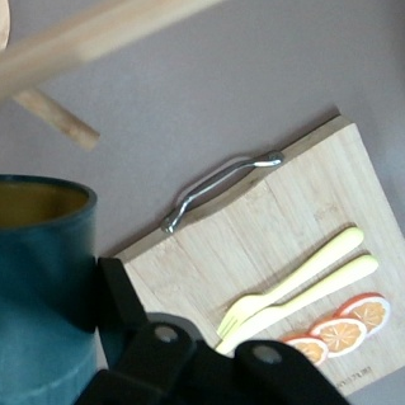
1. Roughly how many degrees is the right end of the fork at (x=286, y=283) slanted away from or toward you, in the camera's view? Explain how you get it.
Ends: right (x=364, y=233); left (x=214, y=330)
Axis, left to right (right, down, forward): [0.79, -0.61, -0.02]
Result: 0°
